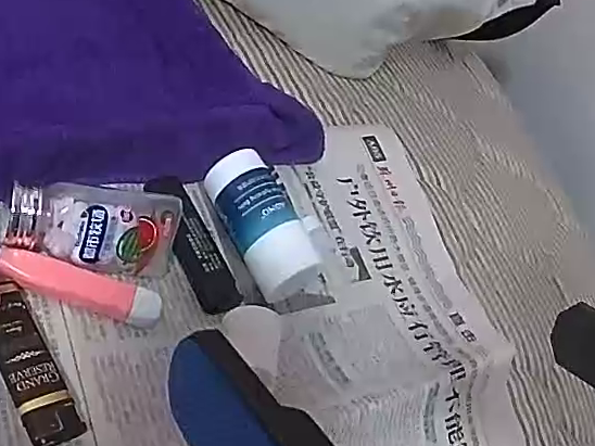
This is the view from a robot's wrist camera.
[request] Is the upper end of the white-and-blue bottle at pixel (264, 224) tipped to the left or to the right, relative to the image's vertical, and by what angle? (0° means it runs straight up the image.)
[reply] 26 deg to the left
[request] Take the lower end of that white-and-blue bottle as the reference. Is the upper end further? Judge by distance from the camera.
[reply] Yes
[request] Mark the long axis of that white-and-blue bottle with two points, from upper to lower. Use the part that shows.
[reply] (228, 155) and (296, 293)
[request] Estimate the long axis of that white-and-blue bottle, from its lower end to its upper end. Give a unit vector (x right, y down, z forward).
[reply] [-0.46, -0.82, 0.33]
